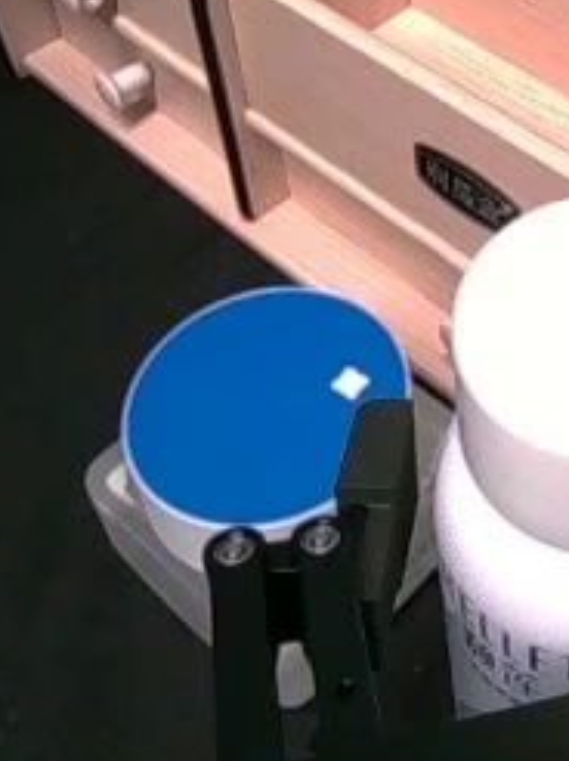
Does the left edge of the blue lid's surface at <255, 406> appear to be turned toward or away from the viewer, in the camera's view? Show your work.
Normal (right, down, forward): [-0.18, -0.58, -0.79]
Result: away from the viewer
